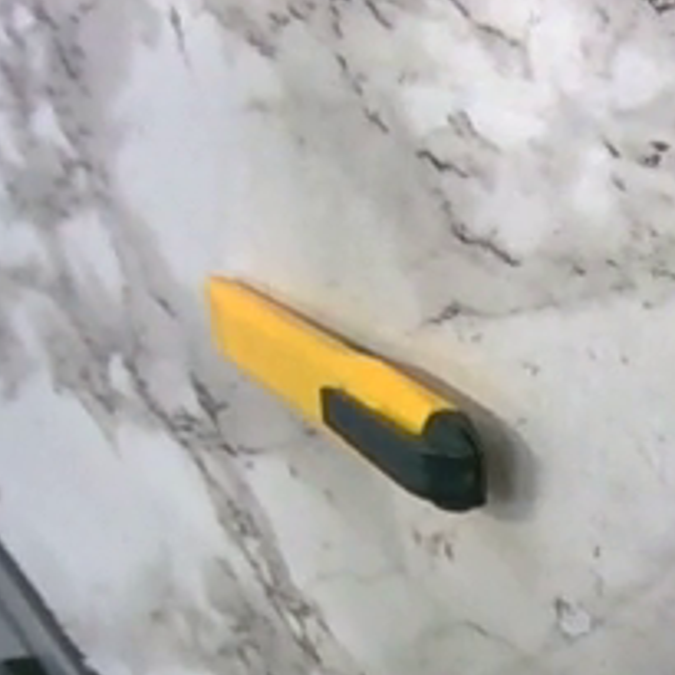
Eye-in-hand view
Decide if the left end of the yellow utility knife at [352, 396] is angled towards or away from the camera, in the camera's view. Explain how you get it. Ends: left [200, 293]; right [490, 491]
Axis, right to left (right, down, forward): x=-0.37, y=-0.22, z=0.90
Result: away
